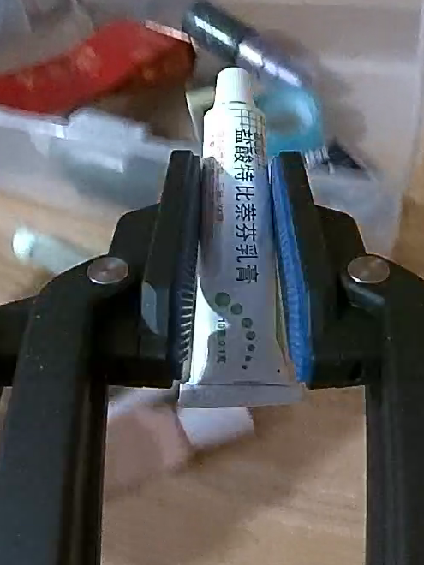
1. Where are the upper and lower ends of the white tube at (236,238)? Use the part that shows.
(231,68) and (240,406)
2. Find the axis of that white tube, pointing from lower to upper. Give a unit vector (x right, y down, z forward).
x=0.01, y=-0.84, z=0.54
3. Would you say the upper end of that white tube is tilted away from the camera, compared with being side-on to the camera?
yes
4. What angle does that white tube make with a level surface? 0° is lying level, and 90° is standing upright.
4°
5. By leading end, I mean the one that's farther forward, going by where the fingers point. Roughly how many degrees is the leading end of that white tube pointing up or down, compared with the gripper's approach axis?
16° up
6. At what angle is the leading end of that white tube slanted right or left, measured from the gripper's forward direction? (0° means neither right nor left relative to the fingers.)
1° left
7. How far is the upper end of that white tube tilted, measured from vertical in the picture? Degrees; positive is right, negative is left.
-1
